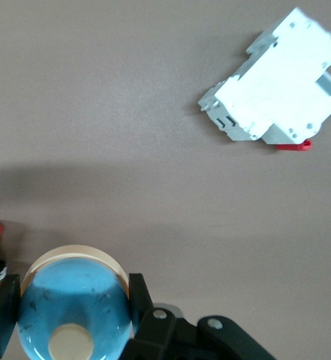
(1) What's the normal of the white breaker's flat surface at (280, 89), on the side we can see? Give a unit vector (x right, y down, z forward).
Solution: x=0.21, y=0.12, z=-0.97
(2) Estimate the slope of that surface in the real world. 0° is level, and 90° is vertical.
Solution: 0°
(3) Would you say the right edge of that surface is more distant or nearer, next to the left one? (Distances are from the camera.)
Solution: more distant
